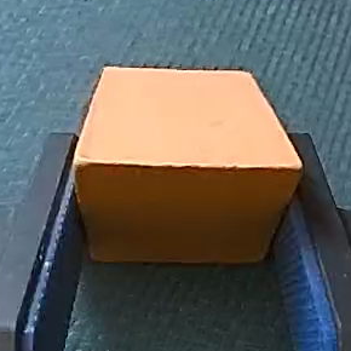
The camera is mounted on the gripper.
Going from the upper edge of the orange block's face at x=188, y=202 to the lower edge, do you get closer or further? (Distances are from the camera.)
Further.

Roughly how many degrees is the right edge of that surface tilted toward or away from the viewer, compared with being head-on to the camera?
4° toward.

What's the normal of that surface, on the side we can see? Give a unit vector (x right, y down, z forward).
[-0.05, 0.82, -0.57]

